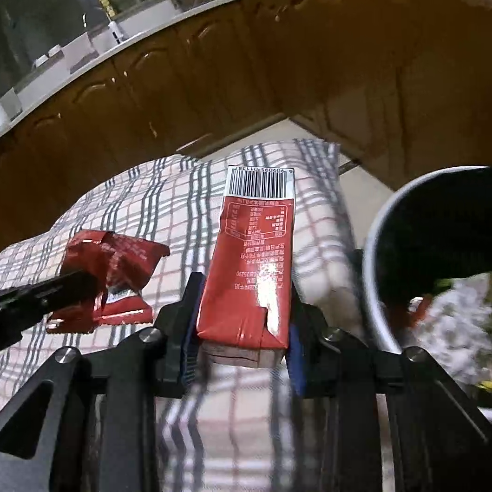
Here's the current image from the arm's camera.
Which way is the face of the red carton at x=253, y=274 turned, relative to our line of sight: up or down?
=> up
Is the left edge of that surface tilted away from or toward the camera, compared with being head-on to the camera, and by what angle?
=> away from the camera by 4 deg
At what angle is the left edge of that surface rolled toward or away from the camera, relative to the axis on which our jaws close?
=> away from the camera by 7 deg
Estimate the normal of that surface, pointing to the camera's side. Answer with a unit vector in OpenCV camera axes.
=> x=-0.09, y=-0.55, z=-0.83
